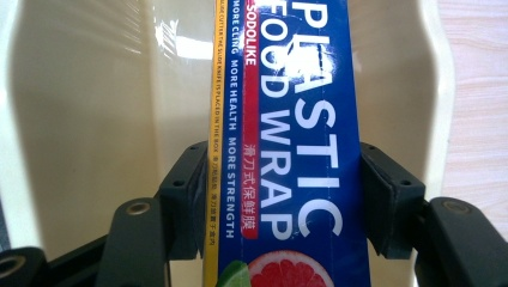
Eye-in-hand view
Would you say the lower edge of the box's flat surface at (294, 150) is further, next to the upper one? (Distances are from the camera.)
no

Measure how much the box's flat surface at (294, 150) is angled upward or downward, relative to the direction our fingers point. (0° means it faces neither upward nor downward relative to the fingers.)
up by 29°

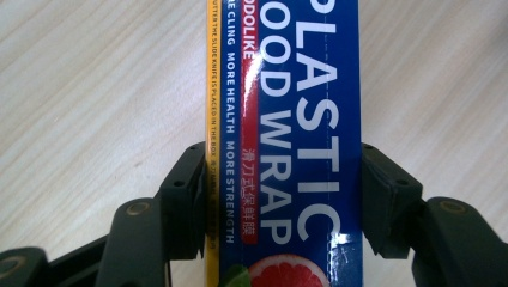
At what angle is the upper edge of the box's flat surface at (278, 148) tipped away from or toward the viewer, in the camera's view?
away by 3°

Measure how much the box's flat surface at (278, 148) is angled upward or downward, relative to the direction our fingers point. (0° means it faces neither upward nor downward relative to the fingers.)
up by 22°

